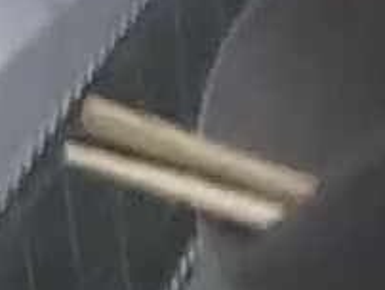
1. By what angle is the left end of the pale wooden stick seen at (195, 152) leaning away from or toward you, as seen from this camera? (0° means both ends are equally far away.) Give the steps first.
Ends: left (78, 112); right (314, 193)
Axis, right to left (right, down, forward): [-0.95, -0.32, 0.00]
Result: 0 deg
